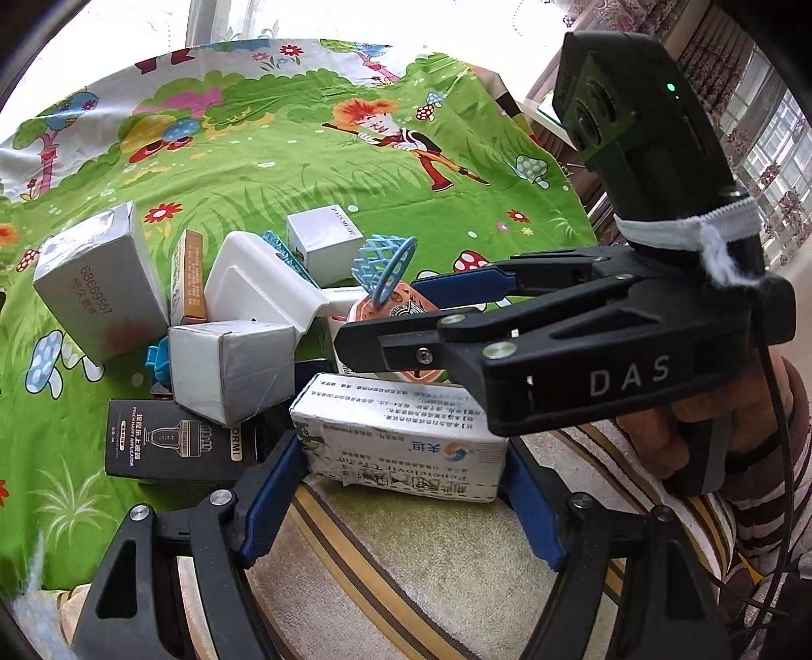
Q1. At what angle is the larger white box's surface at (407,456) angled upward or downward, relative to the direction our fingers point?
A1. Downward by 14°.

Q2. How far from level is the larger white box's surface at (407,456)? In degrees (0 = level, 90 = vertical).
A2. 64°.

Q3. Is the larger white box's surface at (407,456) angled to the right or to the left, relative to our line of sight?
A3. To the left.

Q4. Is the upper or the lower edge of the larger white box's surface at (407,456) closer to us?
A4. The upper edge.

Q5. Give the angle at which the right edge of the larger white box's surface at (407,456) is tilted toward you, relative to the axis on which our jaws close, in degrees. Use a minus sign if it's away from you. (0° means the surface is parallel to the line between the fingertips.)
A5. 12

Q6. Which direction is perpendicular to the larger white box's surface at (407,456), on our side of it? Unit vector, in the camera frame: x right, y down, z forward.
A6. x=-0.18, y=0.42, z=-0.89

